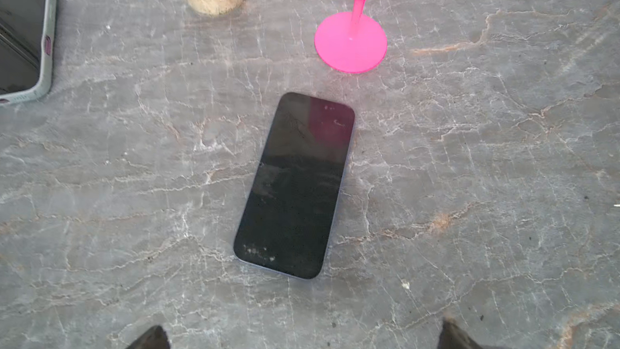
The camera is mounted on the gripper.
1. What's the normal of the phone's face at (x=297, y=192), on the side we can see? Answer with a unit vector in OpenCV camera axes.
(0.04, -0.36, -0.93)
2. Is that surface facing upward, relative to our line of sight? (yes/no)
yes
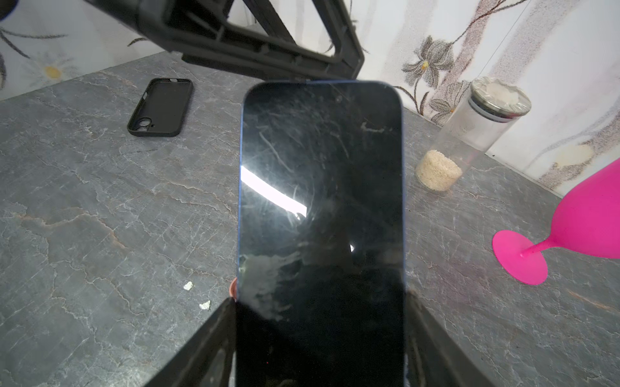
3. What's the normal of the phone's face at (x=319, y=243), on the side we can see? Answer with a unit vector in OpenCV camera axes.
(-0.04, -0.05, -1.00)
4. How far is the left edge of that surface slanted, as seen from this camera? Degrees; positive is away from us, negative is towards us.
0
